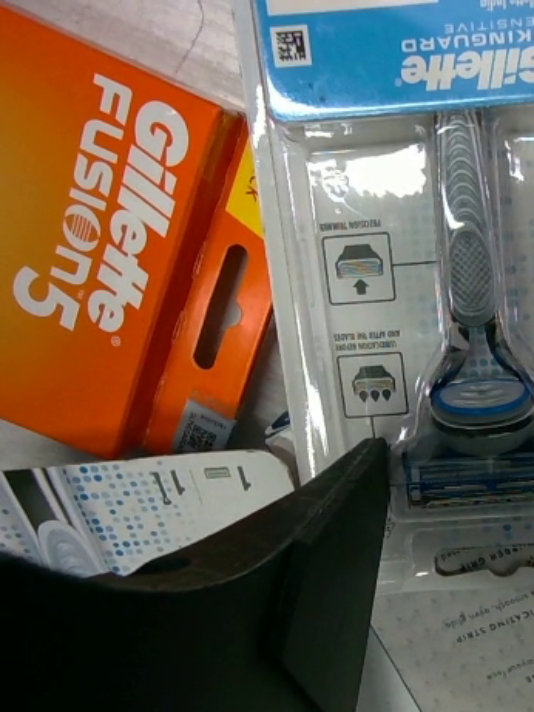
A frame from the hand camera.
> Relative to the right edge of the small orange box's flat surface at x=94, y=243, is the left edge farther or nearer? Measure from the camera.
Farther
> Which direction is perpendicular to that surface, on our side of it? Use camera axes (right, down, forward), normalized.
x=-0.35, y=0.24, z=-0.91
